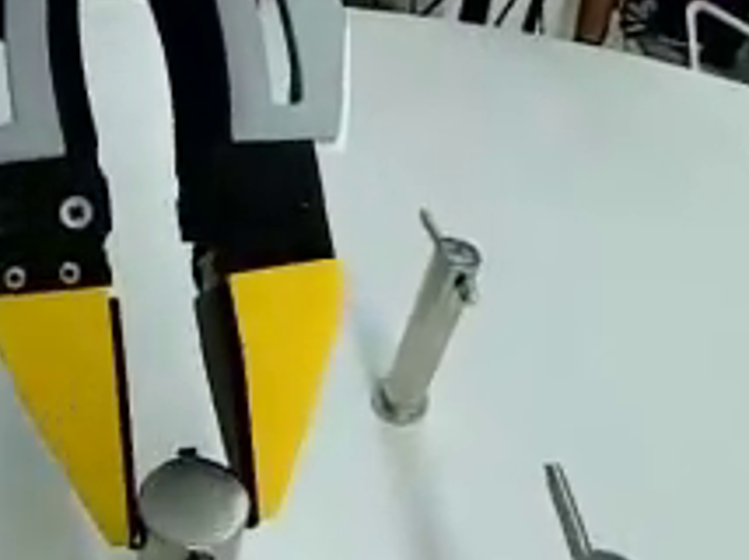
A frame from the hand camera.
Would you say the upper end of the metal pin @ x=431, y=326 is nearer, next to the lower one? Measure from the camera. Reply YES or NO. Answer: YES
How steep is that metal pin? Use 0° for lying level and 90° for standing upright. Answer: 89 deg.
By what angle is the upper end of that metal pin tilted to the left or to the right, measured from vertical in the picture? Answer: To the right by 22 deg.
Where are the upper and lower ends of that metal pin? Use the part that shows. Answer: x=468, y=228 and x=390, y=423
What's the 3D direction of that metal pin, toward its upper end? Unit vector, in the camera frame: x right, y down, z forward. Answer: (0.24, -0.77, -0.59)
